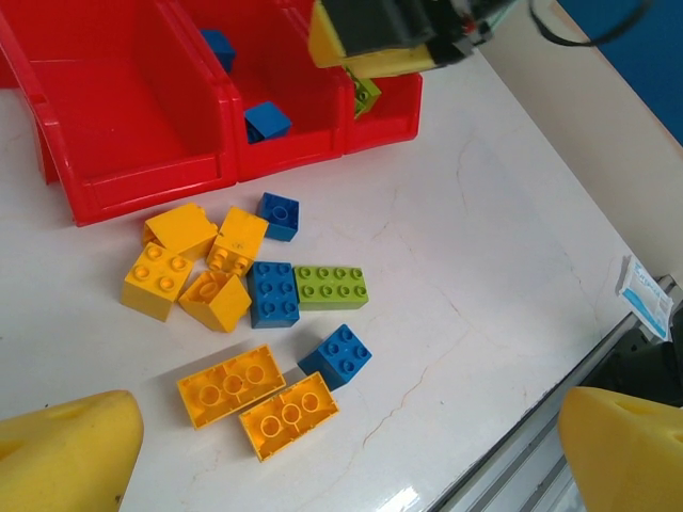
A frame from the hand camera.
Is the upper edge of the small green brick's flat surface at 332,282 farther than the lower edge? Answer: Yep
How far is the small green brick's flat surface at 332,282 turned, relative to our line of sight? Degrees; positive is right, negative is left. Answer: 27
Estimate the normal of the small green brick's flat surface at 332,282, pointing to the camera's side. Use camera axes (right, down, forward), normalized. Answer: x=0.42, y=-0.49, z=-0.76
